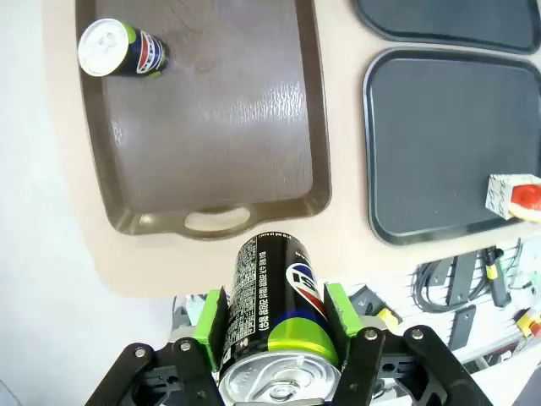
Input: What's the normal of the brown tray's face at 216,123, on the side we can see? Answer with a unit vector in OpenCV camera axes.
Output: (0.02, 0.34, -0.94)
